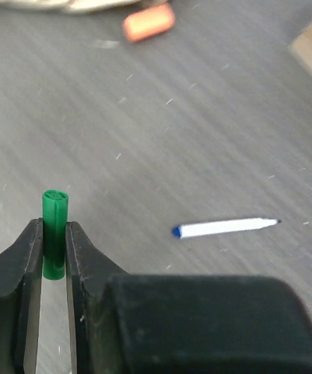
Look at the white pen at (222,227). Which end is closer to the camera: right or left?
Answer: left
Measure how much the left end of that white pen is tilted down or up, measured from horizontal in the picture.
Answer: down by 6 deg
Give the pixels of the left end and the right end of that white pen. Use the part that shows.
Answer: (172,232) and (280,221)
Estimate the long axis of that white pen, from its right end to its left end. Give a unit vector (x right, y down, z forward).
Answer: x=-0.95, y=0.10, z=-0.30
